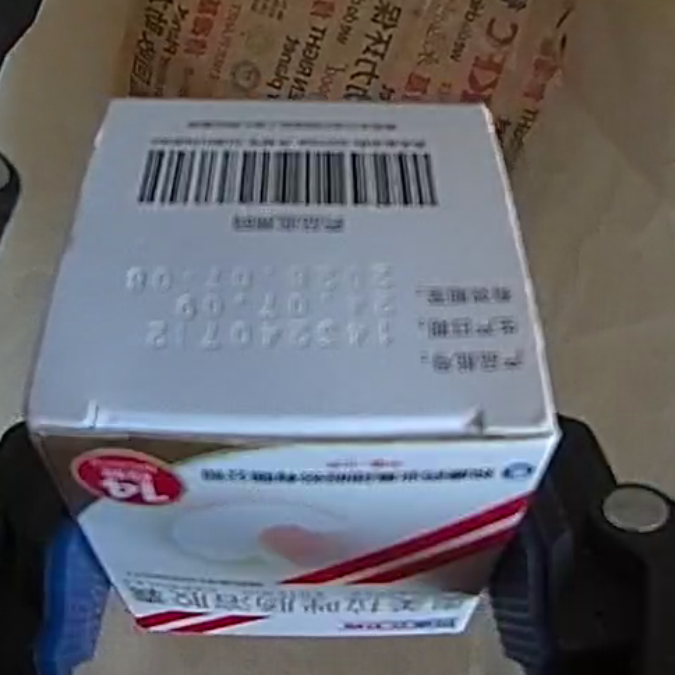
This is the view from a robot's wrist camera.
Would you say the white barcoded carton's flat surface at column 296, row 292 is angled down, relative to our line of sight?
no
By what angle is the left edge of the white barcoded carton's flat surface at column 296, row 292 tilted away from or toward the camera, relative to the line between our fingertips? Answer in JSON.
{"direction": "away", "degrees": 1}
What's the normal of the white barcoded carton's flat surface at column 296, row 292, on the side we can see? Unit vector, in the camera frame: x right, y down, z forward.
[0.02, -0.46, -0.89]
